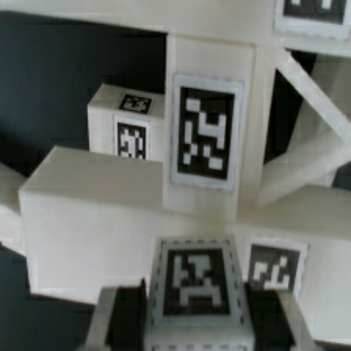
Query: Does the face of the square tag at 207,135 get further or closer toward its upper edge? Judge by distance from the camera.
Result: Closer.
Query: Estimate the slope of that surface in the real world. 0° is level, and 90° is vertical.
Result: 2°.
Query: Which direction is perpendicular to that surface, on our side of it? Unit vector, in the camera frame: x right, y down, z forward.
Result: (-0.06, 0.40, -0.91)
